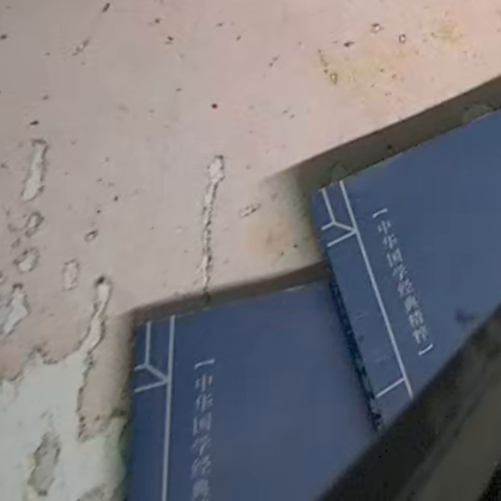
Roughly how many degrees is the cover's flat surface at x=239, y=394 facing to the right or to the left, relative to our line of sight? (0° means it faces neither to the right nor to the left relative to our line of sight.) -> Right by 5°
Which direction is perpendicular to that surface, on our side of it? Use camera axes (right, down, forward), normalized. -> [0.09, -0.17, -0.98]
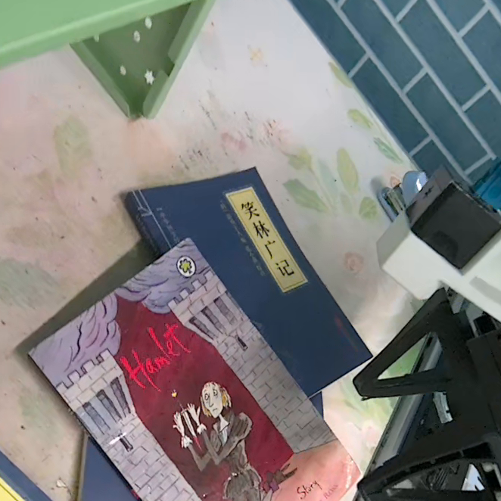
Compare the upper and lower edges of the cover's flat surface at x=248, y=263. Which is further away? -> Upper
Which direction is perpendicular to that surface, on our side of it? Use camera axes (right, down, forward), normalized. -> [0.47, -0.57, -0.68]
